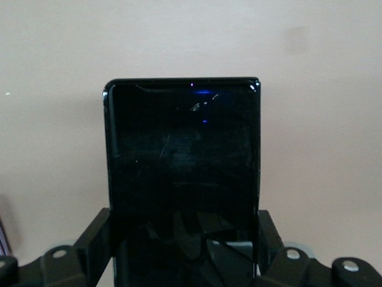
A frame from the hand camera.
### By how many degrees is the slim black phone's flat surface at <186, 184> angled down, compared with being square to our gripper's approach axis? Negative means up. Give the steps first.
Normal (right, down, forward): x=-0.06, y=0.20, z=-0.98
Fingers: x=0.04, y=-0.20, z=0.98
Result: 0

